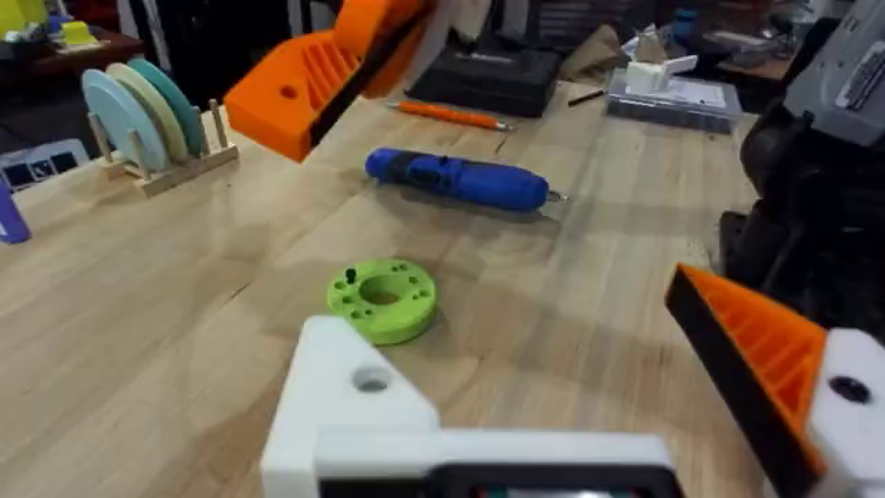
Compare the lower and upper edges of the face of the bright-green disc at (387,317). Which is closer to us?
lower
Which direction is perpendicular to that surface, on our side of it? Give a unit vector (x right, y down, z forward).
(0.05, -0.80, -0.59)
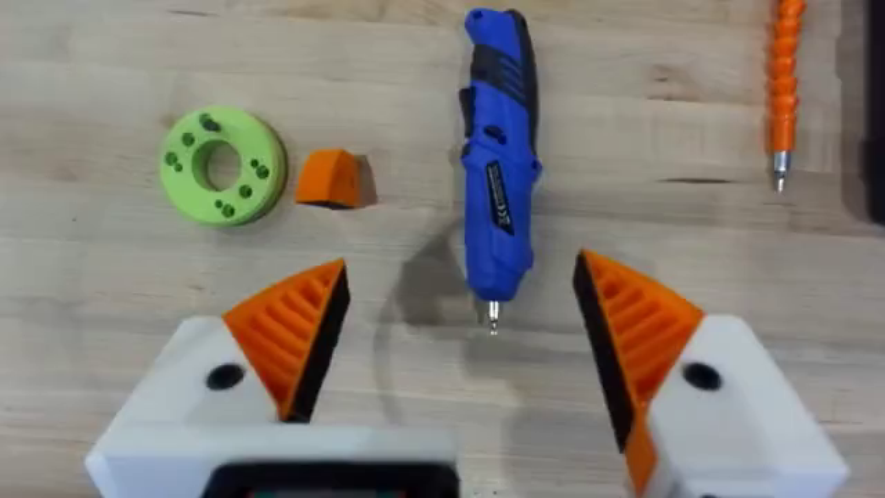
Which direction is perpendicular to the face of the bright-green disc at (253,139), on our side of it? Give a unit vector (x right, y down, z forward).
(-0.05, 0.02, -1.00)
